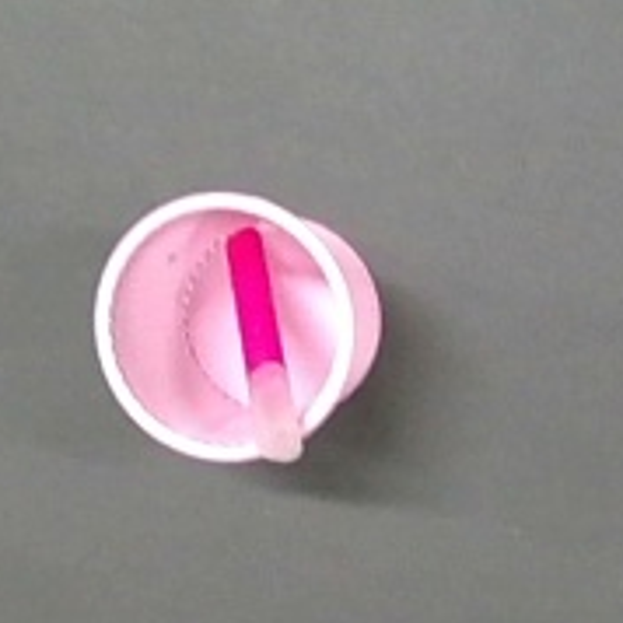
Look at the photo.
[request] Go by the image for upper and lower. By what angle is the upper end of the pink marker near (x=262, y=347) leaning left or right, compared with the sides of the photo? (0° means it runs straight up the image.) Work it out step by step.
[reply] Ends: upper (x=241, y=228); lower (x=282, y=462)
Result: 10 deg left
